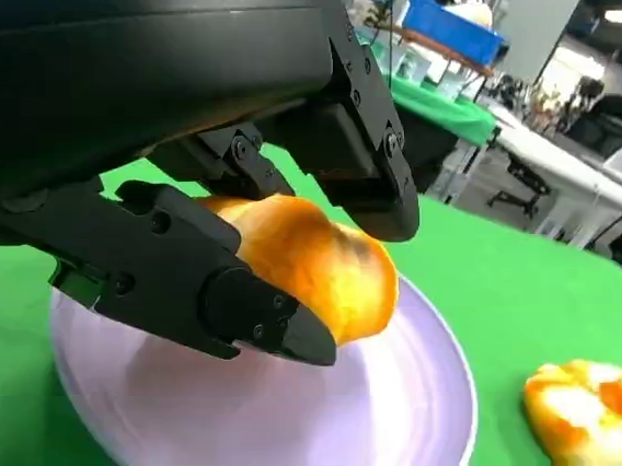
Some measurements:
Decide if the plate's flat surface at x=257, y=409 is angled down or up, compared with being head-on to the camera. Up.
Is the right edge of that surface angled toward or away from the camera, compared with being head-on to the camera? Away from the camera.
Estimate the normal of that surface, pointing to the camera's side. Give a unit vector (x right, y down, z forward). [0.38, -0.81, -0.45]
